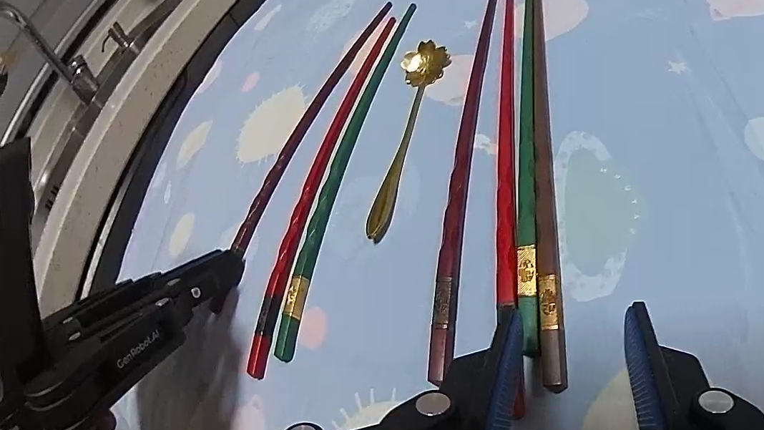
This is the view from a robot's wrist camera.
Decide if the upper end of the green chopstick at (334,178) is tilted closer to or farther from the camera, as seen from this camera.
farther from the camera

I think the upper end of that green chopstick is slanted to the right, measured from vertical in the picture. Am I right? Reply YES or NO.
YES

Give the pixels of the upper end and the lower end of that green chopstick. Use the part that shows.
(414,4) and (281,361)

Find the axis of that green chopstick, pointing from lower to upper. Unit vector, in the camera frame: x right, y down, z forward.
[0.27, -0.88, 0.39]

